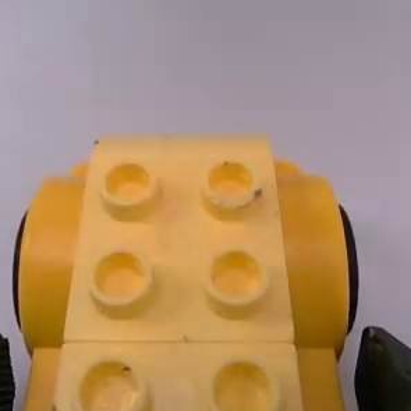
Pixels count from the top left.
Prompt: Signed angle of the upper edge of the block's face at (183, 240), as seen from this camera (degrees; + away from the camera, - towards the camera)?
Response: 28

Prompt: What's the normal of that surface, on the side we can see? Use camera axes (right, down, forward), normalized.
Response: (0.02, -0.52, -0.86)

